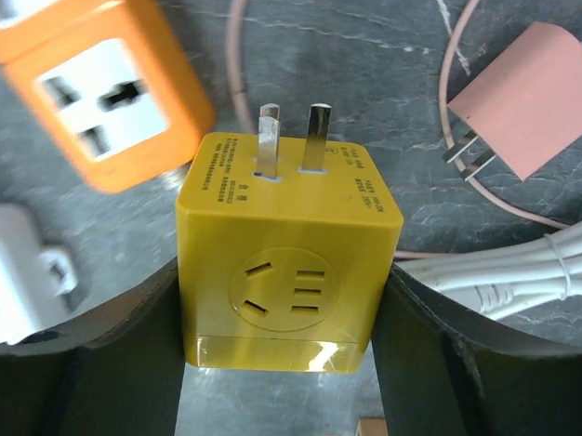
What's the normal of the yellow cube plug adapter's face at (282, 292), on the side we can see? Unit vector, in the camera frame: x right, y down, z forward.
x=0.05, y=0.47, z=-0.88
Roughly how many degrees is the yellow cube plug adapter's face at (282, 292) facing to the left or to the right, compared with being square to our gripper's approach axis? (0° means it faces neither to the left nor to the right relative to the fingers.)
2° right
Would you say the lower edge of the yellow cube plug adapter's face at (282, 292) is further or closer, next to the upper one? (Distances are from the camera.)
Further
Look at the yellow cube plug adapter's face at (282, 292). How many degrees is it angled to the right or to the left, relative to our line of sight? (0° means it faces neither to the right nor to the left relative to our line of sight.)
2° right
